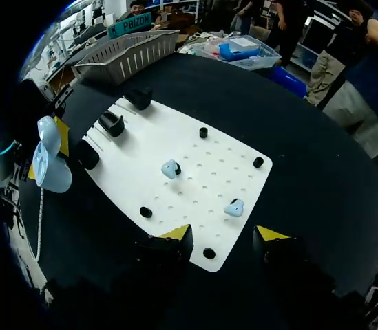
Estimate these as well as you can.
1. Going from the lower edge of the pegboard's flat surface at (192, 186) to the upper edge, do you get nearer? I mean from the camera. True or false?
false
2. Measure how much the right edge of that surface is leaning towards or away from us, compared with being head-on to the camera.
4 degrees towards
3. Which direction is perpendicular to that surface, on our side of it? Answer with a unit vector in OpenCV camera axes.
x=-0.09, y=-0.41, z=-0.91
